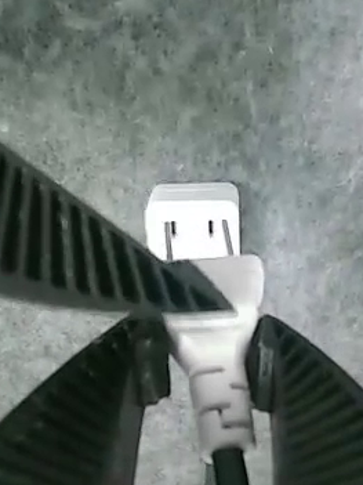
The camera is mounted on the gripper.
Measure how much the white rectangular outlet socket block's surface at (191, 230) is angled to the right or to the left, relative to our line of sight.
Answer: to the left by 4°
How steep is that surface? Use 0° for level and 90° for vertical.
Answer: 1°
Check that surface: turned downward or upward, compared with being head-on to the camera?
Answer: downward
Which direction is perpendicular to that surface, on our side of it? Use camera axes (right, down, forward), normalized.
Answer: (-0.08, 0.41, -0.91)
